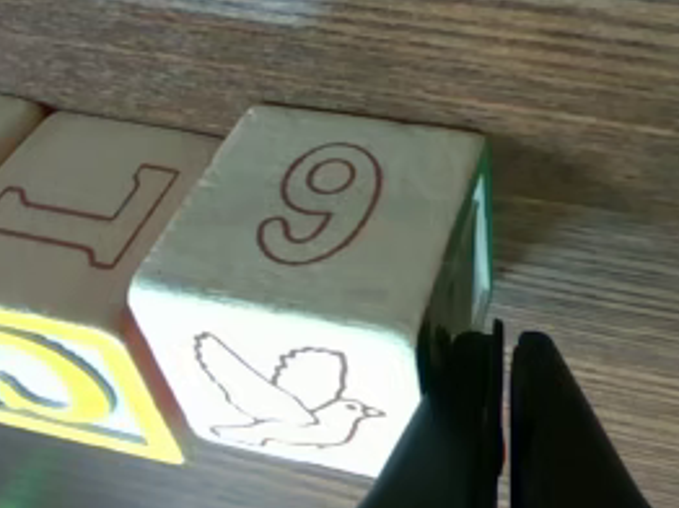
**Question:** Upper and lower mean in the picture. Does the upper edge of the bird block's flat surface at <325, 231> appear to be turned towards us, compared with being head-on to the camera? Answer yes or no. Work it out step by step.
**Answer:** Normal (right, down, forward): [-0.13, -0.63, -0.77]
Result: No

